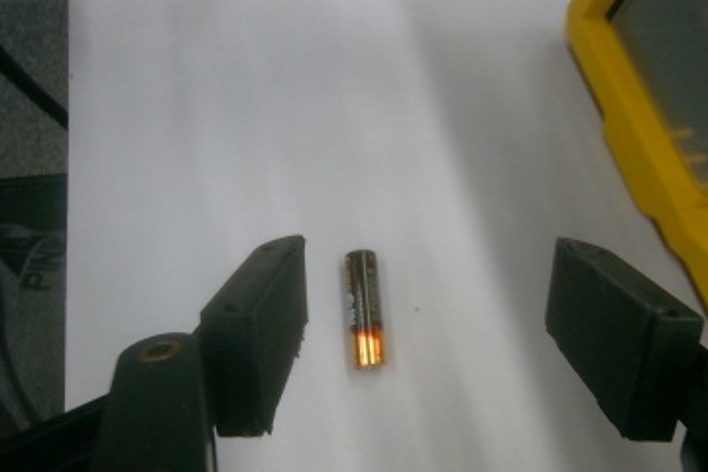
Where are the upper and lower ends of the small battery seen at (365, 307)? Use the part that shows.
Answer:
(359, 250) and (371, 367)
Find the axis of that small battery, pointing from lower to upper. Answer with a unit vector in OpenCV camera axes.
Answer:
[-0.09, -0.93, 0.35]
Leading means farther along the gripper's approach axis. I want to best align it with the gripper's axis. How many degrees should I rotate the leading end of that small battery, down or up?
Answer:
turn it 52 degrees down
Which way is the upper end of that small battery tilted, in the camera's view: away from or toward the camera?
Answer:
away
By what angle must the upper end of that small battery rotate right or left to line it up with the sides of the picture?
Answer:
turn it 6 degrees right
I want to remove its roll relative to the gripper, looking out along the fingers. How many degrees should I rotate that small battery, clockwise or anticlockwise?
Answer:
turn it 9 degrees clockwise
